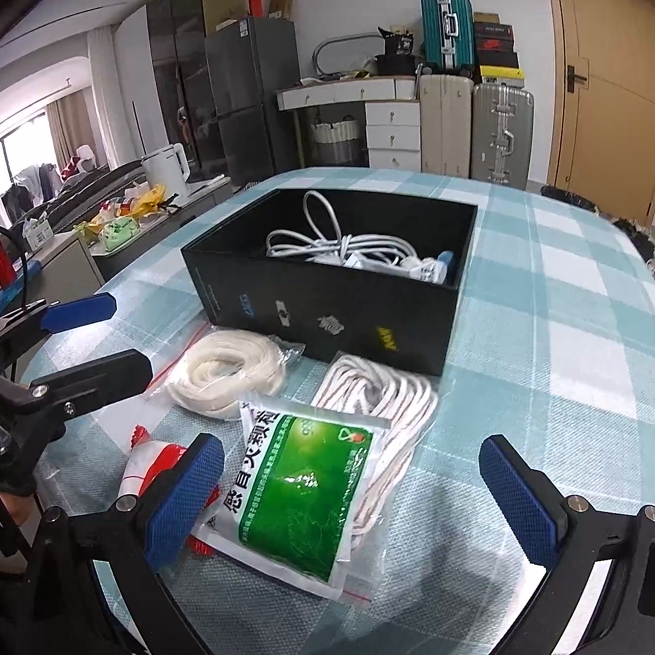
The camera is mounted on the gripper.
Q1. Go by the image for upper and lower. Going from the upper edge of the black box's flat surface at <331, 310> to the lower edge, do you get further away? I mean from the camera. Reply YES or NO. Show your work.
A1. Normal (right, down, forward): x=-0.44, y=0.63, z=-0.64
Result: YES

